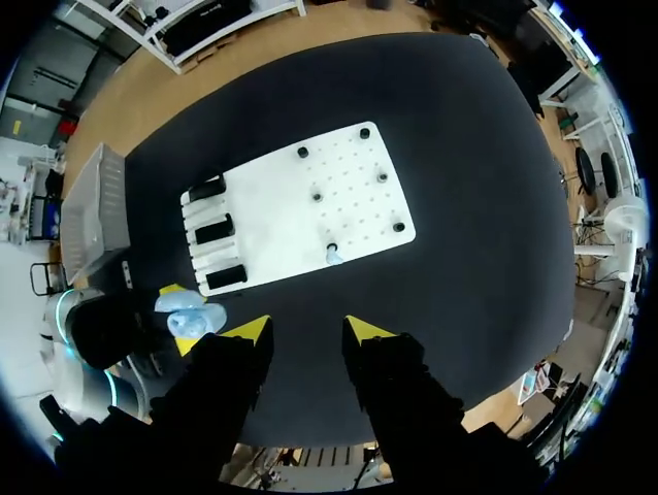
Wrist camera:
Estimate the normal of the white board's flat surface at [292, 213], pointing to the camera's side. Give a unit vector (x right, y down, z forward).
x=-0.08, y=0.03, z=-1.00

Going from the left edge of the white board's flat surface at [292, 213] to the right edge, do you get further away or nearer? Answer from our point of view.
Nearer

